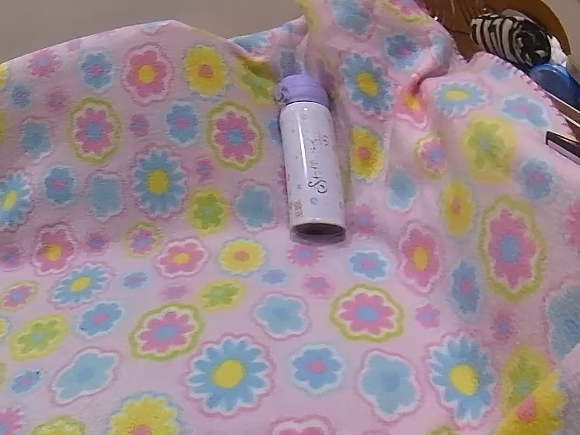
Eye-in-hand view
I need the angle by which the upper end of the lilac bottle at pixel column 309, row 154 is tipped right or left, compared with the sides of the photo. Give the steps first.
Ends: upper column 298, row 74; lower column 315, row 236
Result: Left by 6 degrees
